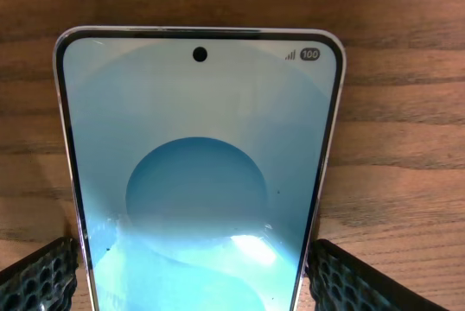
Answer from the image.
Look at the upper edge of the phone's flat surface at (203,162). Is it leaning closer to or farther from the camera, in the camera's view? closer
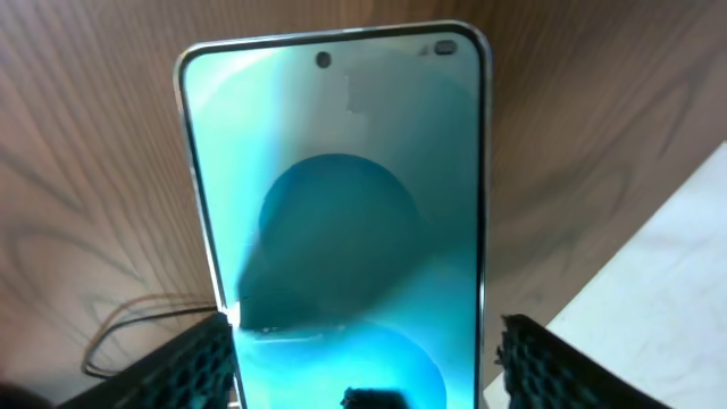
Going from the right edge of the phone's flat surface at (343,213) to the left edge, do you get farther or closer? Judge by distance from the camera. farther
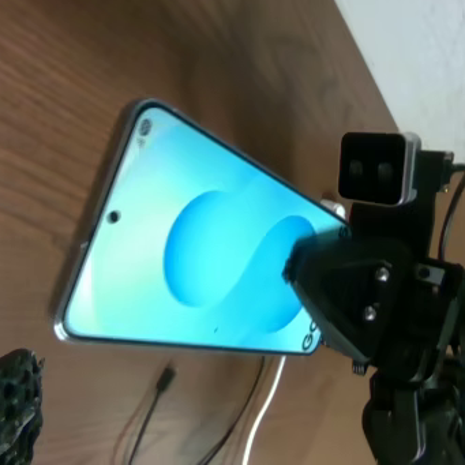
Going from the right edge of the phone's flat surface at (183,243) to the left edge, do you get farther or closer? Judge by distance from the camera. closer
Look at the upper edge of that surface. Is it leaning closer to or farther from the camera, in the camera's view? closer
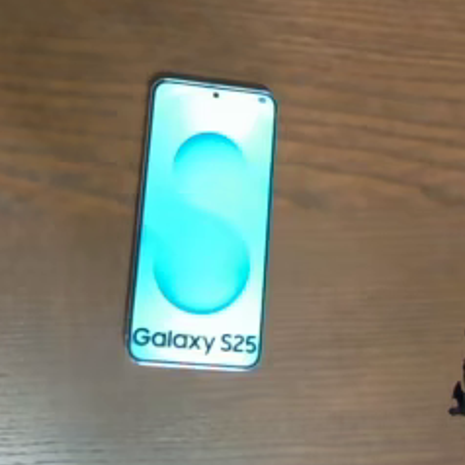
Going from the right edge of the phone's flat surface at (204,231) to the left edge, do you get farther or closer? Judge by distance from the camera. closer
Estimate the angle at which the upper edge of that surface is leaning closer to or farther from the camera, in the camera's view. 1 degree farther
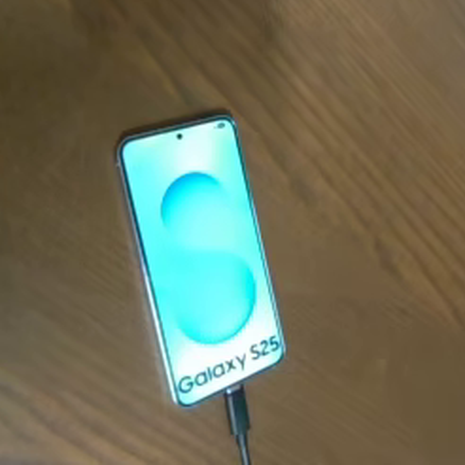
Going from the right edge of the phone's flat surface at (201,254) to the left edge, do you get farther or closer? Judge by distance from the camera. closer
